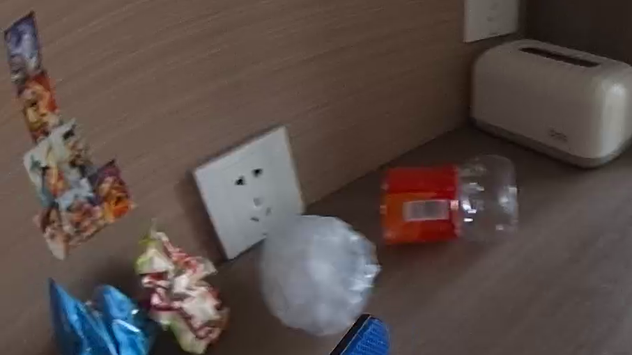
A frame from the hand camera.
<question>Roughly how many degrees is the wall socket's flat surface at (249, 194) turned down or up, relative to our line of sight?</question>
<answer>21° down</answer>
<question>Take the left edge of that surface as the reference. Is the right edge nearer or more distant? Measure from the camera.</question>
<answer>More distant</answer>
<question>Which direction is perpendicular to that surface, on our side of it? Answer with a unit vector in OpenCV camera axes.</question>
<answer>(0.50, 0.31, -0.81)</answer>
